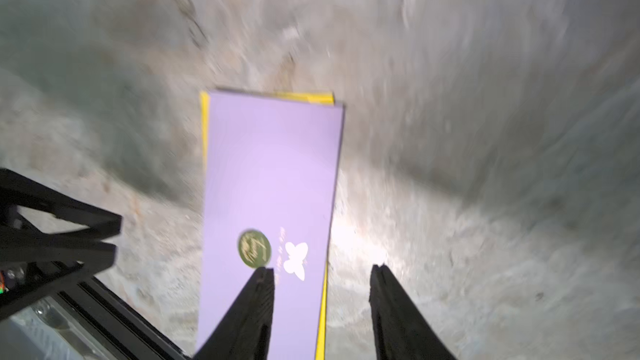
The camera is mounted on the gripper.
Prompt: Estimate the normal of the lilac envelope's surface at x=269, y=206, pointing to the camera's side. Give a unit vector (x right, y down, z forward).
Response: [-0.26, 0.22, -0.94]

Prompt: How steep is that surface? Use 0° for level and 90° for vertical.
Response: 0°

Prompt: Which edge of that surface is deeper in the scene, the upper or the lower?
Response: Lower

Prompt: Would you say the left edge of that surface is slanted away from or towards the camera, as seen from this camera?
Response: Away

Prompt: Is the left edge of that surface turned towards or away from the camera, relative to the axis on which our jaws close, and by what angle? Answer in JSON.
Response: {"direction": "away", "degrees": 15}

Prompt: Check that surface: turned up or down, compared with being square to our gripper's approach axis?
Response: Up

